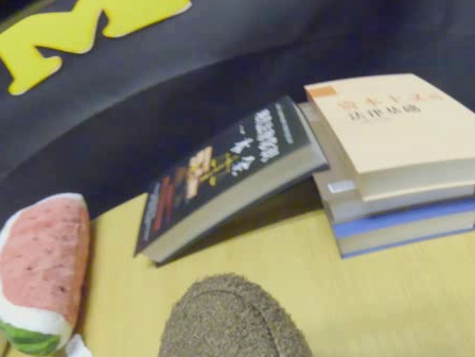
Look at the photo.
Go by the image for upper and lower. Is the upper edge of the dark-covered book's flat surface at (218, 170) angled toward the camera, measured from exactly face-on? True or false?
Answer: false
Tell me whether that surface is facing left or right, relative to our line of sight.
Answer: left
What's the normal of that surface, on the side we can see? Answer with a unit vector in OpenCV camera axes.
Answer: x=-0.66, y=-0.58, z=-0.48
